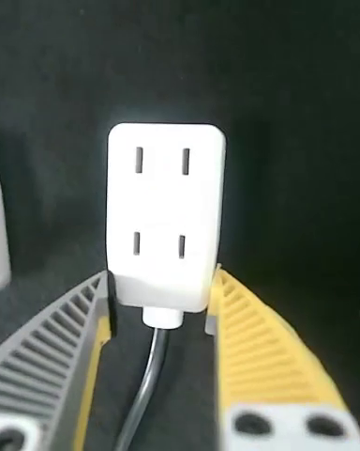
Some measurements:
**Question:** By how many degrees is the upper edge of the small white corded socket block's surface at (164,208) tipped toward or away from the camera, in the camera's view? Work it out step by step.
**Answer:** Normal (right, down, forward): (-0.16, 0.13, -0.98)
Result: toward by 6 deg

